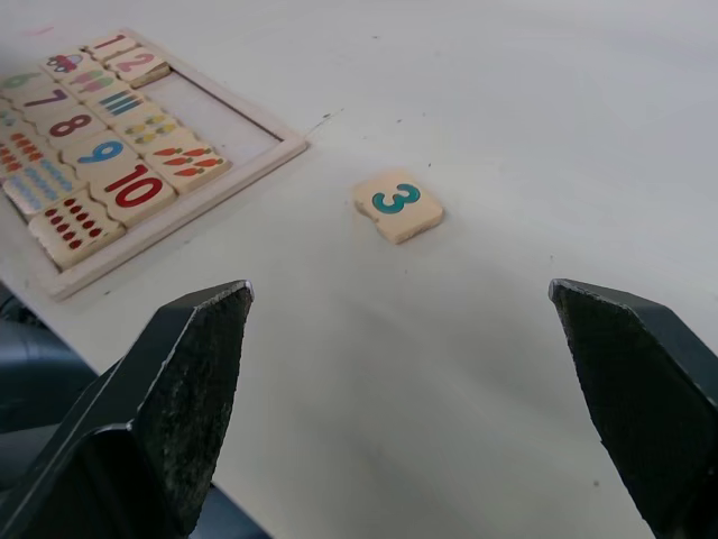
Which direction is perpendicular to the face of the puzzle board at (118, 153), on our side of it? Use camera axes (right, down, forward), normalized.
[-0.03, -0.63, -0.78]
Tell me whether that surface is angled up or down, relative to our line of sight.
up
